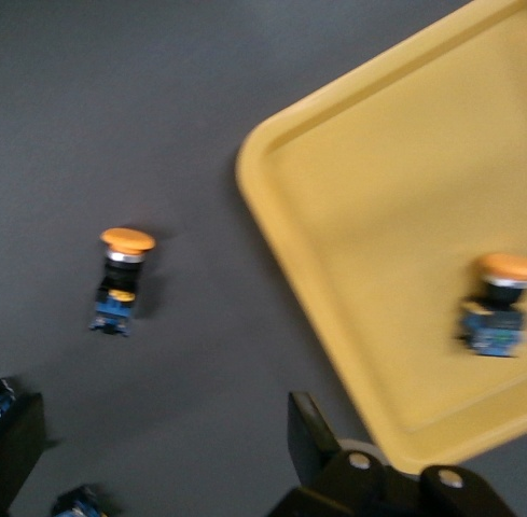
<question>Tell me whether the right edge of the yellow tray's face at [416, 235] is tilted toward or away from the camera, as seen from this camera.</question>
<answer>away from the camera</answer>
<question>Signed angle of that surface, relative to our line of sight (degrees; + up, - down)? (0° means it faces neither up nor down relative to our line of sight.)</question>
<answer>-14</answer>
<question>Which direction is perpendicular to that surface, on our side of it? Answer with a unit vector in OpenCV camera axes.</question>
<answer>x=0.20, y=0.26, z=-0.95</answer>
